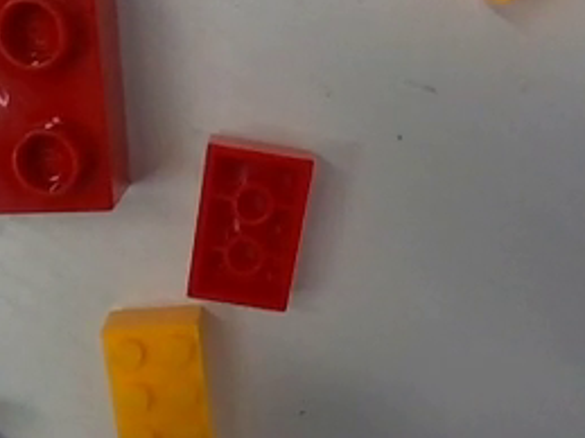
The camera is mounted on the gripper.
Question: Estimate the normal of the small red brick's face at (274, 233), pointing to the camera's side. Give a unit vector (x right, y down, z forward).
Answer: (-0.08, 0.17, -0.98)

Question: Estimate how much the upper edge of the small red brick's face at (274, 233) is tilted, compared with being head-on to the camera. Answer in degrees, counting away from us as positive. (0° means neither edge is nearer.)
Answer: -11

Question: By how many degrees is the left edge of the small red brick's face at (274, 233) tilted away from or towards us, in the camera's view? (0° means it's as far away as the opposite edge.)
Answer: Away from us by 6 degrees

